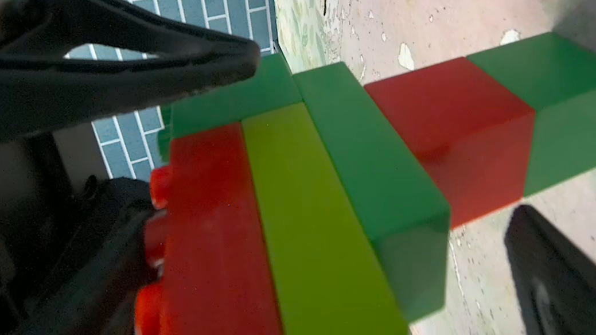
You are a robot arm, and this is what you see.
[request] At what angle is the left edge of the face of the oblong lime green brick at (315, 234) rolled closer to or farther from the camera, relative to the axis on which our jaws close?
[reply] 4 deg farther from the camera
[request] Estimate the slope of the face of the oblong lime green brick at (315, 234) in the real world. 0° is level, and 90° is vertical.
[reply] 89 deg
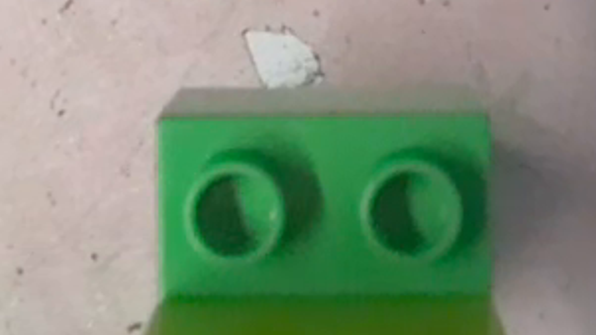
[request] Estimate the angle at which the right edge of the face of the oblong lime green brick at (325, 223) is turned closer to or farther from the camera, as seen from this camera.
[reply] 2 deg farther from the camera
